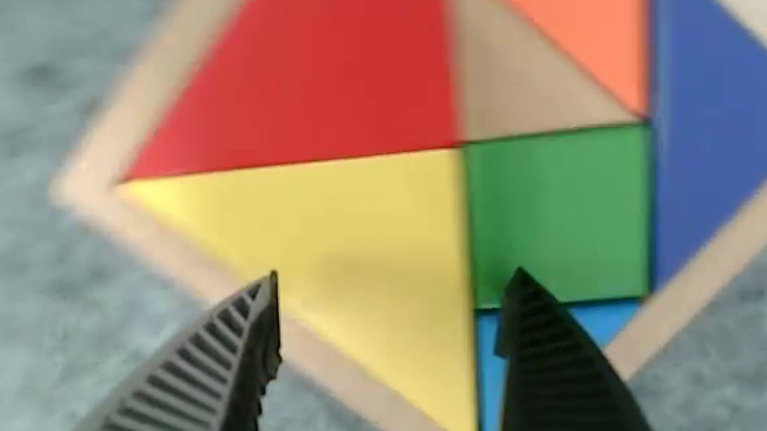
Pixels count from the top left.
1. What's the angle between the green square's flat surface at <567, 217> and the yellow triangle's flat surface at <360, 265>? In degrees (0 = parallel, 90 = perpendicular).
1°.
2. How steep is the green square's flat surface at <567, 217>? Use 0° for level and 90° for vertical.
1°.
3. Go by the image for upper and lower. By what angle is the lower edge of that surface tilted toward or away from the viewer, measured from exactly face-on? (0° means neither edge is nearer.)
Away by 18°.
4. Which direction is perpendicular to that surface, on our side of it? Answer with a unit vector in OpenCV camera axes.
[0.07, 0.29, -0.96]
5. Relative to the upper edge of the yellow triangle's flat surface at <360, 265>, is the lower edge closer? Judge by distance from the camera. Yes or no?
No.
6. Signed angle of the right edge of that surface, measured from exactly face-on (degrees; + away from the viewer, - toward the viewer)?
2
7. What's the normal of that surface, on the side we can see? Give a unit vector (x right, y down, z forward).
[0.07, 0.26, -0.96]
